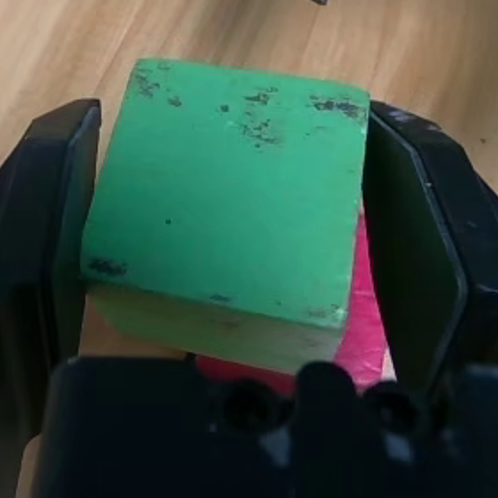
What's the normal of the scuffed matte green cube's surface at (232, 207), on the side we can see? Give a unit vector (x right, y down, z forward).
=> (0.01, -0.32, -0.95)
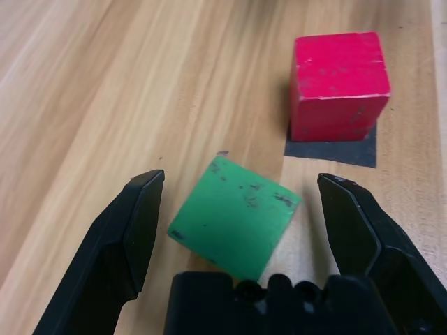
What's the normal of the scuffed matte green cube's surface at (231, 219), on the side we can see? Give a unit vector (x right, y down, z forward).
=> (-0.11, -0.37, -0.92)
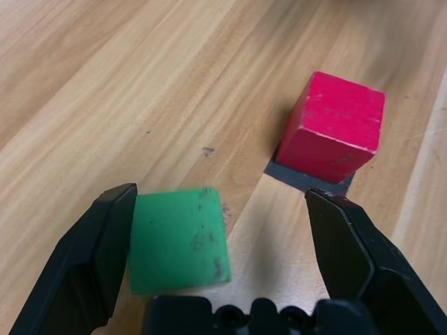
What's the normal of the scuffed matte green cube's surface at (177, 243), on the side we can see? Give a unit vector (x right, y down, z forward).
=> (0.15, -0.44, -0.89)
